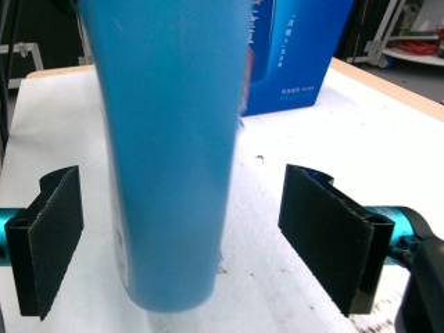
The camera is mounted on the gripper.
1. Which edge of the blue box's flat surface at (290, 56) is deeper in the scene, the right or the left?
right
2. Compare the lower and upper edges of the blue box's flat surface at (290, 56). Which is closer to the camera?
upper
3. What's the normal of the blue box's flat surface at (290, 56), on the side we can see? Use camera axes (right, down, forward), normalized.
(0.42, 0.60, -0.68)
